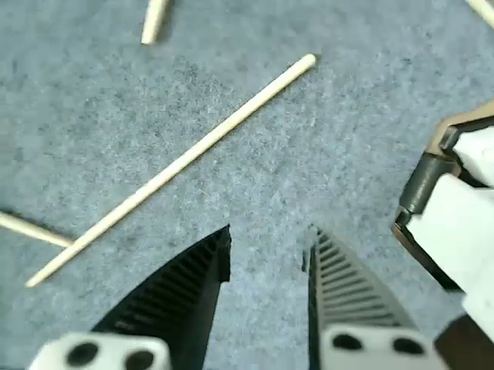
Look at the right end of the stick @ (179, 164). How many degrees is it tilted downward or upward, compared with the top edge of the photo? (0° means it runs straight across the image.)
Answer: Upward by 39°
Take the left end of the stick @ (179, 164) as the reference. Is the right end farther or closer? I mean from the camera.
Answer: Closer
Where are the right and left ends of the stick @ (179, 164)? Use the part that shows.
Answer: (313, 55) and (27, 286)
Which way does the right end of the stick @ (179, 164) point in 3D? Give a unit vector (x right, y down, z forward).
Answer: (0.78, -0.60, -0.15)
